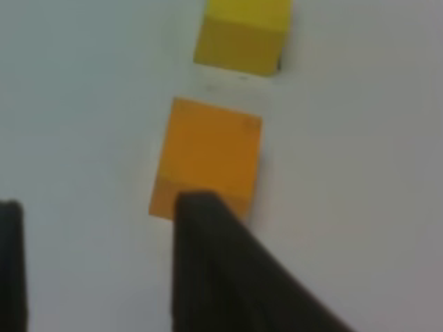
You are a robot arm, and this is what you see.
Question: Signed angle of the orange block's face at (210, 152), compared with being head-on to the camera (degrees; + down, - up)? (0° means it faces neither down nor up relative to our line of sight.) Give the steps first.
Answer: Normal (right, down, forward): x=0.19, y=-0.45, z=-0.87
Result: -28

